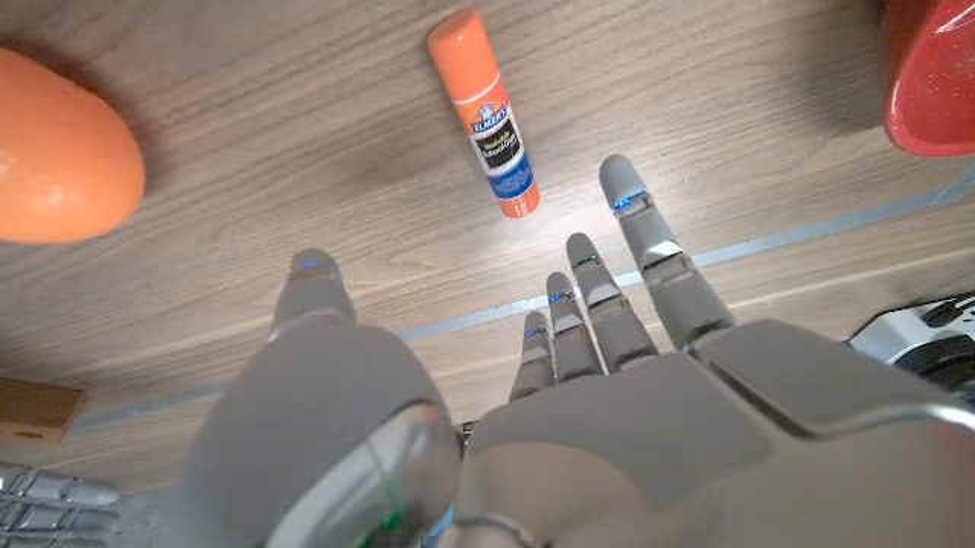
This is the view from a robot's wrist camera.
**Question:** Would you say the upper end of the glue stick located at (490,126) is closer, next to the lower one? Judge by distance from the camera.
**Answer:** yes

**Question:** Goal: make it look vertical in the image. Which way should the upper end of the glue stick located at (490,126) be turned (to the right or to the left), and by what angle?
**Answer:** turn it right by 22°

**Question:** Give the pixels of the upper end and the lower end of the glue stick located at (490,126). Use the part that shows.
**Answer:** (446,18) and (527,215)

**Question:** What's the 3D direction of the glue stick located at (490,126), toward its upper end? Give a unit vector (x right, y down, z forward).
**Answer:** (-0.39, -0.56, -0.73)

